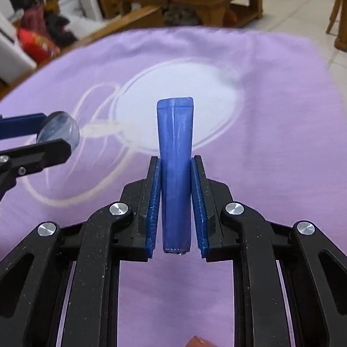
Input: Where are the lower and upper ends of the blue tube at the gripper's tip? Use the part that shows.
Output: <175, 253> and <177, 97>
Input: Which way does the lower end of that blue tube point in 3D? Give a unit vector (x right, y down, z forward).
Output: (-0.01, 0.96, -0.29)
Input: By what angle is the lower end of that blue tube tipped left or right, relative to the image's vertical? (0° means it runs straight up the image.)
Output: left by 1 degree
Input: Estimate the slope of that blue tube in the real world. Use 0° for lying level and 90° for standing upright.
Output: 14 degrees
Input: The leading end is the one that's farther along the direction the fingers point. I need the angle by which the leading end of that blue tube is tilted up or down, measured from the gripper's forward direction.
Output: up by 43 degrees
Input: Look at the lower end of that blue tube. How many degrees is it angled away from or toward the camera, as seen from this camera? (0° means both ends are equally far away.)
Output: toward by 18 degrees
